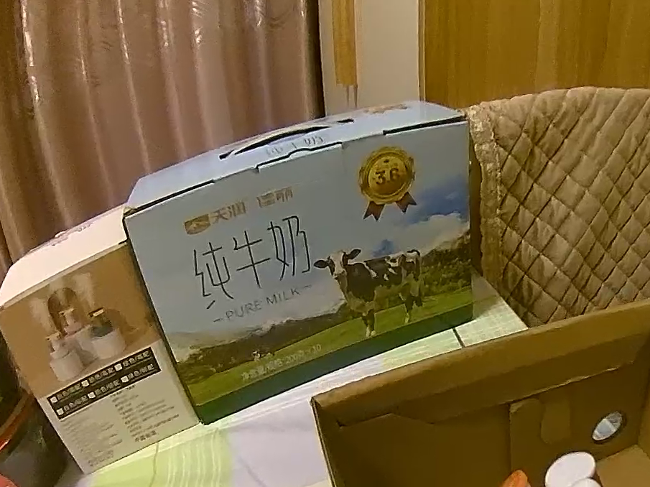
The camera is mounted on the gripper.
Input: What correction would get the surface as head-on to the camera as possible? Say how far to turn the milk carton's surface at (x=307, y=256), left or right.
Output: Turn it 13° left.
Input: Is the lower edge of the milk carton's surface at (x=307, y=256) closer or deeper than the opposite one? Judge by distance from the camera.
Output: Deeper.
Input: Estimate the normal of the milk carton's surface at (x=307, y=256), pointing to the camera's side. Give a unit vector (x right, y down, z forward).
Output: [0.24, 0.33, -0.91]
